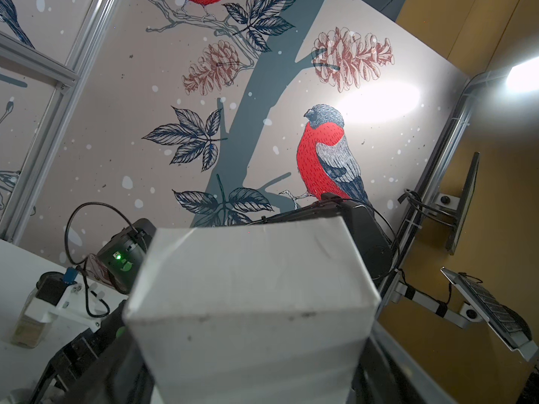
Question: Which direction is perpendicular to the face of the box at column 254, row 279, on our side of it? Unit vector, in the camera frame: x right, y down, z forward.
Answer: [0.02, -0.77, -0.64]

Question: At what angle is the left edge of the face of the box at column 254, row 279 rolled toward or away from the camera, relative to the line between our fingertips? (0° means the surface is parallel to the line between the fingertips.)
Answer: 1 degree away from the camera

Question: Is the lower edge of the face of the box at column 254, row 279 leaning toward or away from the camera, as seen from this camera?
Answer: toward the camera

